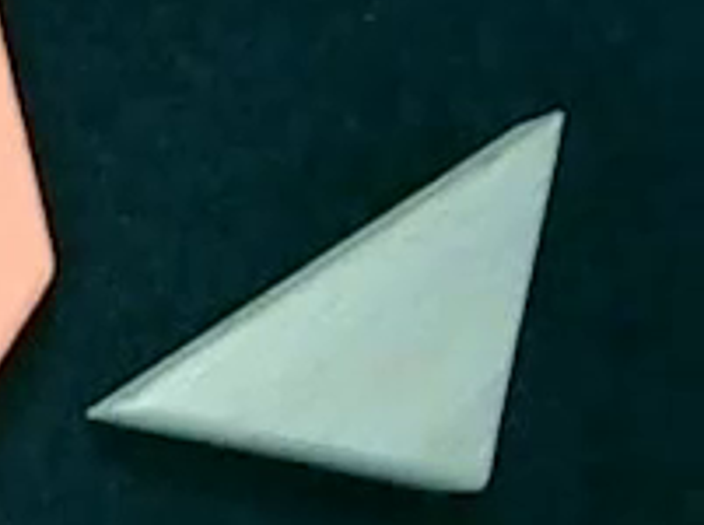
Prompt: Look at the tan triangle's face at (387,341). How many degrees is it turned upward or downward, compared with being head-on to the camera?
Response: 8 deg upward.

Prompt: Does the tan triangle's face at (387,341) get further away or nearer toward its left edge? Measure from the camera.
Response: Nearer.

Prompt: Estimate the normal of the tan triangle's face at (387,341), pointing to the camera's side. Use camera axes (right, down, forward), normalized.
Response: (0.40, -0.17, -0.90)

